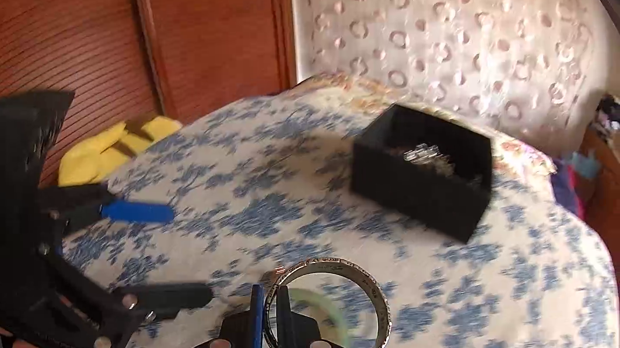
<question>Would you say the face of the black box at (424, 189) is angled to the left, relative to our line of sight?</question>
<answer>Yes.</answer>
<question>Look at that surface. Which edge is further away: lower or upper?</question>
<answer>Lower.</answer>
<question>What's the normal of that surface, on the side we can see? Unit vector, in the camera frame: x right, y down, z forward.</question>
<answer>x=-0.54, y=0.50, z=-0.68</answer>
